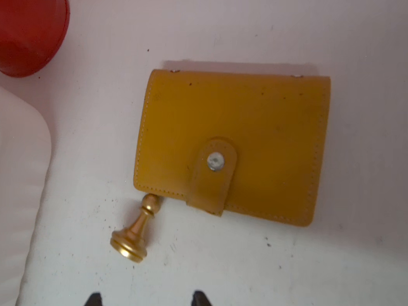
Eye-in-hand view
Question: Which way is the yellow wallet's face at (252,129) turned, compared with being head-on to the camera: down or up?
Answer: Up.

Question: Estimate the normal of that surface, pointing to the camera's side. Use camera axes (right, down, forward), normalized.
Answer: [-0.16, -0.13, -0.98]

